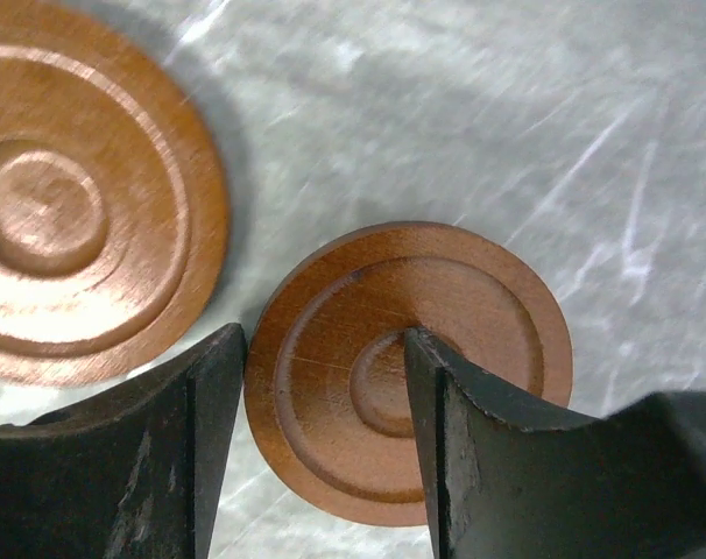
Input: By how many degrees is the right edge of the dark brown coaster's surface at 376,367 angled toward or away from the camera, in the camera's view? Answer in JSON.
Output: {"direction": "away", "degrees": 9}
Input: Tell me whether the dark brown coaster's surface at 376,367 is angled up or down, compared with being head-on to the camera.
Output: down
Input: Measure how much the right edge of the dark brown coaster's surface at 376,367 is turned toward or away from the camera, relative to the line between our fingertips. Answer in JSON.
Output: {"direction": "away", "degrees": 4}
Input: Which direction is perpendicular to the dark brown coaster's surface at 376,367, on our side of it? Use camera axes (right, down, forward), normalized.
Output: (0.10, 0.24, -0.96)
